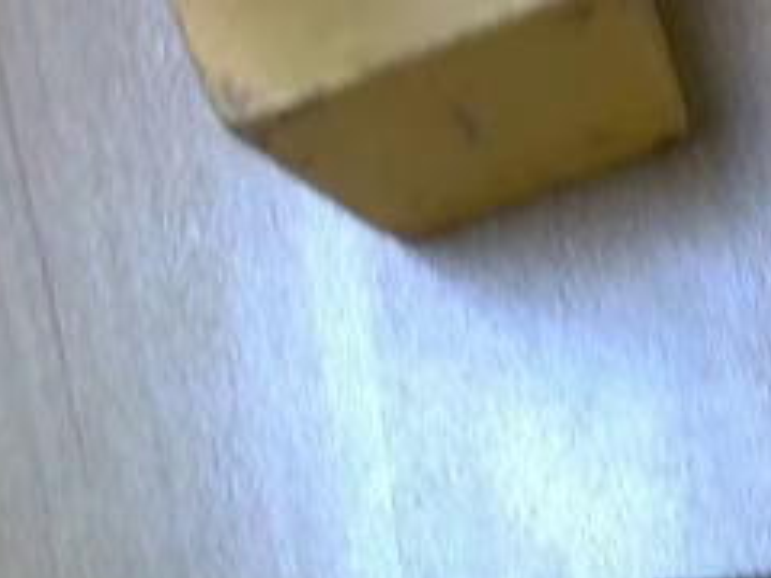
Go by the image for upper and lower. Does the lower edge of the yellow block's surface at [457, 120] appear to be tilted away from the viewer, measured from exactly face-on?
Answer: Yes.
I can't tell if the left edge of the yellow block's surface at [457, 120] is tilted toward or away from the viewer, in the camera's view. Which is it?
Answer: Toward the viewer.
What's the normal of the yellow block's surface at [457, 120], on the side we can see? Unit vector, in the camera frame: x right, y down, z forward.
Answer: (0.27, 0.90, -0.34)
